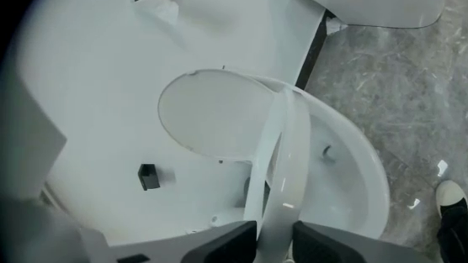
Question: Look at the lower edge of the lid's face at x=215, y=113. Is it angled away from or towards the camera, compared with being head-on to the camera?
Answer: Away

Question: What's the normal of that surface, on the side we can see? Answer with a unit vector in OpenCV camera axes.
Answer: x=-0.07, y=0.40, z=-0.91

